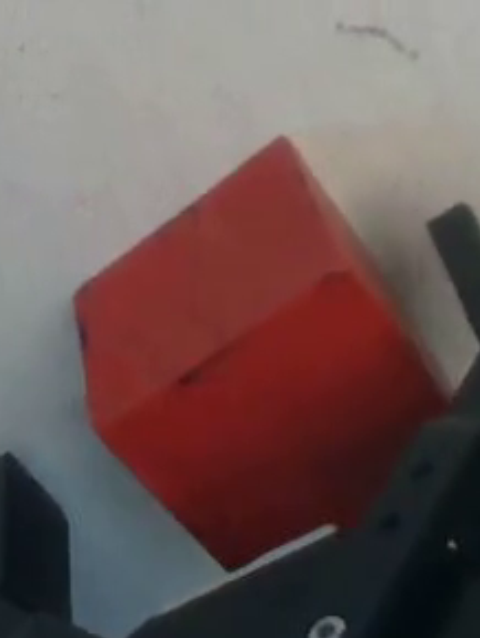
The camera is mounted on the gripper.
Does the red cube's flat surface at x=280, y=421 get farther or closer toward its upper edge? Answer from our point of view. closer
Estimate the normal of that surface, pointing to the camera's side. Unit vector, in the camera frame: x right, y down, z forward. x=0.16, y=0.46, z=-0.87
